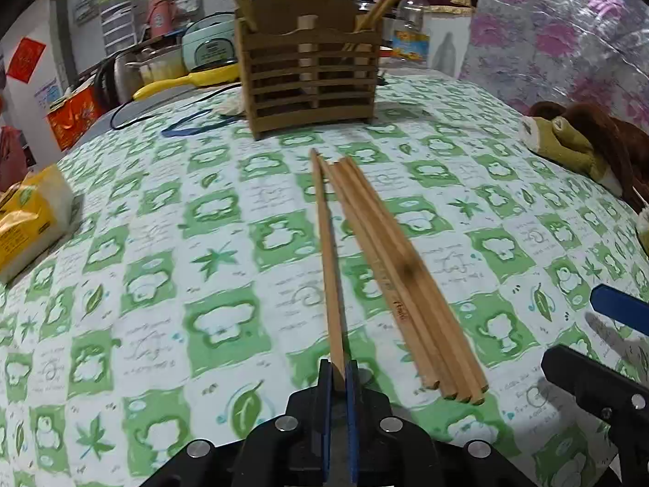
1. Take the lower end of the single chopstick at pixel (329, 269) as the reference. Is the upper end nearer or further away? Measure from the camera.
further away
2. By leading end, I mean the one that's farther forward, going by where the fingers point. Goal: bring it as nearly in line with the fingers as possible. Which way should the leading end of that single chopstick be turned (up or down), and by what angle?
turn it down by 42 deg
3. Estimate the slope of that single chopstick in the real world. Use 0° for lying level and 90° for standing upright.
1 deg
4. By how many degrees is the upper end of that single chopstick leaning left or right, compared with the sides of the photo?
left by 6 deg
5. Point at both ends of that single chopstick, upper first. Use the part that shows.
(316, 148) and (342, 391)
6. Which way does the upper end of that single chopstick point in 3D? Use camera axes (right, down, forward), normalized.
[-0.07, -0.71, 0.70]
